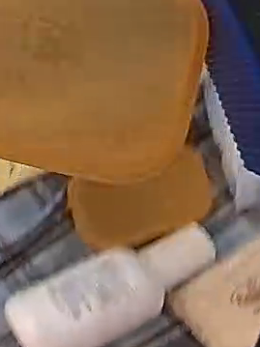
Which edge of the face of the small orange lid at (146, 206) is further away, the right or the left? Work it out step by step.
Normal (right, down, forward): [0.18, 0.10, -0.98]
Result: right
